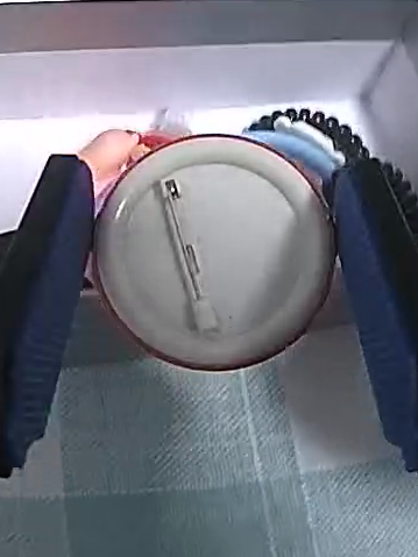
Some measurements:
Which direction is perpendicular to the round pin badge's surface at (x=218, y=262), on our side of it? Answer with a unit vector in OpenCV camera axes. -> x=0.02, y=-0.07, z=-1.00
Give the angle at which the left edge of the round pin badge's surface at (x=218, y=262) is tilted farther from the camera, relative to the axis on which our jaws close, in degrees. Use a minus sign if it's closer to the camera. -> 0
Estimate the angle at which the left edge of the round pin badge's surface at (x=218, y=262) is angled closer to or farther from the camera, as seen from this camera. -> 2° closer
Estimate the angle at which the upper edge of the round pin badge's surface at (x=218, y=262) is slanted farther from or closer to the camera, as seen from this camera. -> 6° farther
